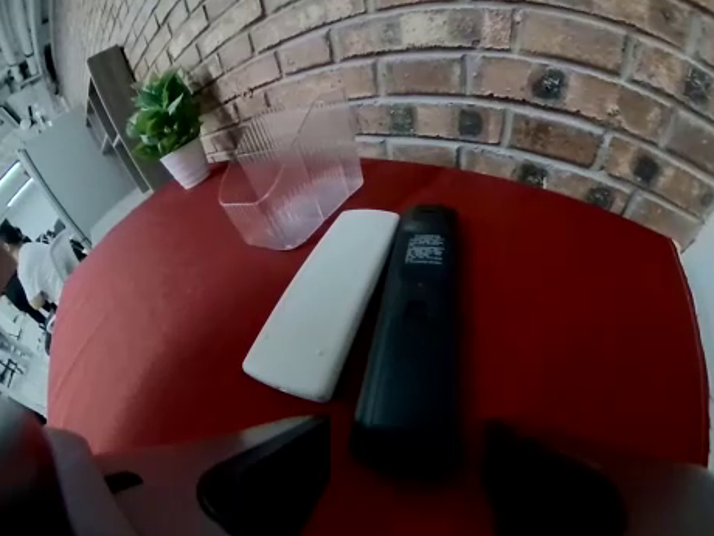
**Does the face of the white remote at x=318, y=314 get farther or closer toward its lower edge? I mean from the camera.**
closer

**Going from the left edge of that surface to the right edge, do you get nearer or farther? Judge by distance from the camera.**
nearer

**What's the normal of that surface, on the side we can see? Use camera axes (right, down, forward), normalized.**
(-0.22, -0.68, -0.70)

